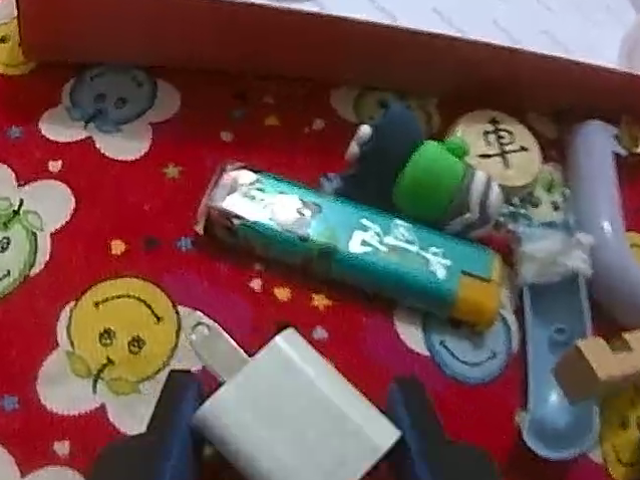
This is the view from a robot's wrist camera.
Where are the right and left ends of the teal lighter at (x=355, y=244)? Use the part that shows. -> (x=504, y=298) and (x=206, y=191)
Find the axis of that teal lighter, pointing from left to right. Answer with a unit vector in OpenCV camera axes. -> x=0.94, y=0.34, z=0.05
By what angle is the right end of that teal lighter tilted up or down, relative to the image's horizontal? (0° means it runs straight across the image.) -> 20° down
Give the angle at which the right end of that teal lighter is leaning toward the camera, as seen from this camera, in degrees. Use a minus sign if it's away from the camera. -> -7
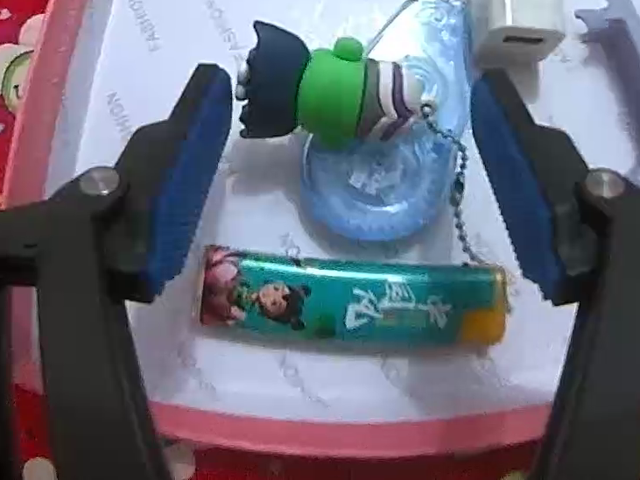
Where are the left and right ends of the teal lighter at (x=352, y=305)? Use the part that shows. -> (x=199, y=281) and (x=506, y=309)
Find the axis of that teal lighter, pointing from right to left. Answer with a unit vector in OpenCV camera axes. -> x=-0.99, y=-0.13, z=-0.04
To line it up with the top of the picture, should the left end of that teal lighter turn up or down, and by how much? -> Turn it 5° down
